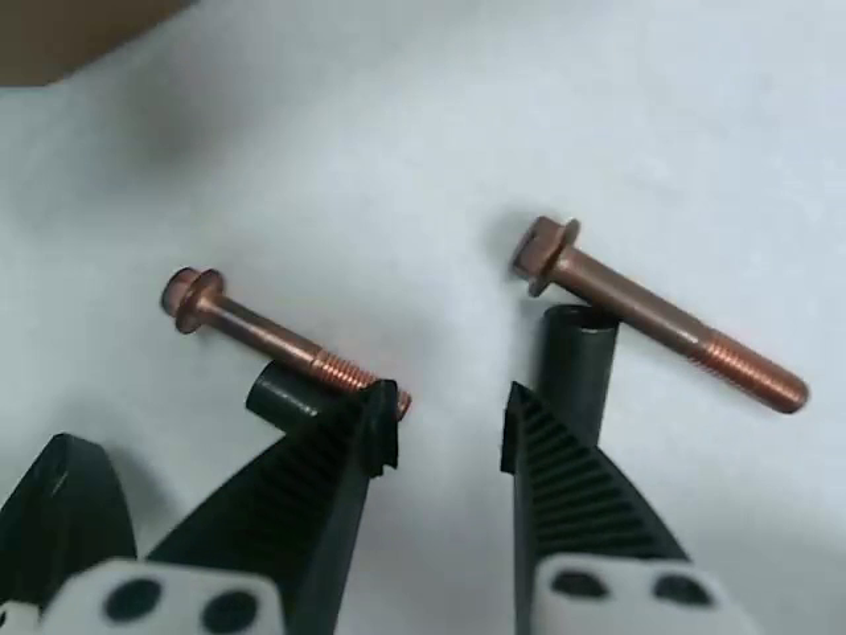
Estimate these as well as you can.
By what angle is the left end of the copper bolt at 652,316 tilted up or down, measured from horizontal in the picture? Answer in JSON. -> {"direction": "up", "degrees": 30}
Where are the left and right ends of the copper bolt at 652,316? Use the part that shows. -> 521,241 and 805,403
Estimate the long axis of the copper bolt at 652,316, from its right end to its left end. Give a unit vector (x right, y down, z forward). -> x=-0.87, y=-0.49, z=-0.02
